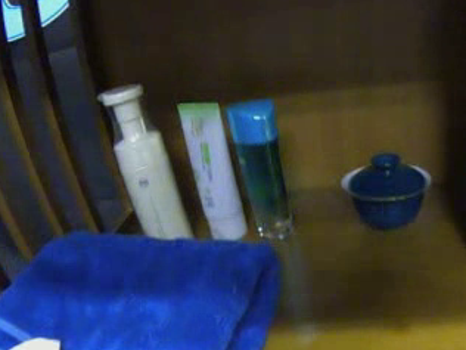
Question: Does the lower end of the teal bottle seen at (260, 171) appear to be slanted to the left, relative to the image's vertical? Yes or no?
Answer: No.

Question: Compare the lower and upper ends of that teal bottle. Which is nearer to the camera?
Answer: The upper end.

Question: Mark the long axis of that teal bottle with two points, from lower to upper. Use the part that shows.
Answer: (275, 243) and (248, 100)

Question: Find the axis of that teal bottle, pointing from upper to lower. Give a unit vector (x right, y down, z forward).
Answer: (0.20, 0.89, 0.42)

